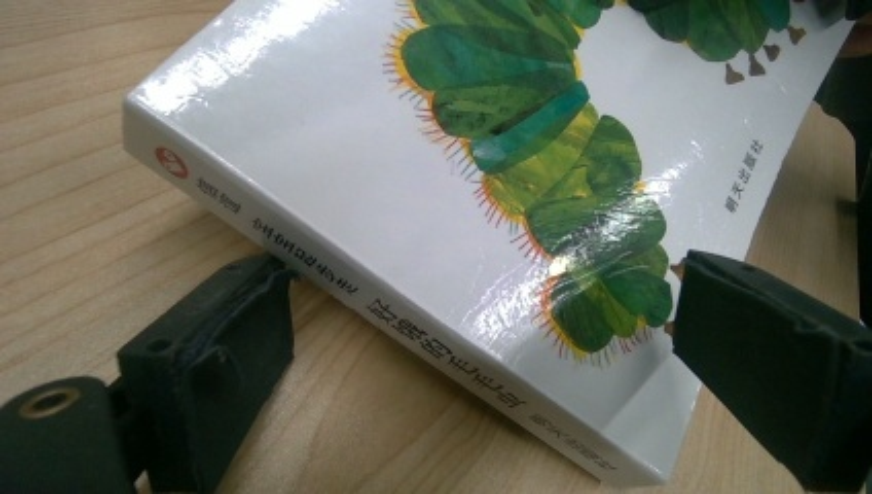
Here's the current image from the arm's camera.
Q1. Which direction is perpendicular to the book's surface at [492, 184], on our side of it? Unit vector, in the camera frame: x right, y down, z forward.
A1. (0.35, -0.24, -0.91)

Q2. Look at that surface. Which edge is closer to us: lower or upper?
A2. the lower edge

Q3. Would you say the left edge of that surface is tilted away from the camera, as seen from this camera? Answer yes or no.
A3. no

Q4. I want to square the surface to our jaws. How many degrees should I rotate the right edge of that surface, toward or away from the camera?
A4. turn it 21 deg toward the camera

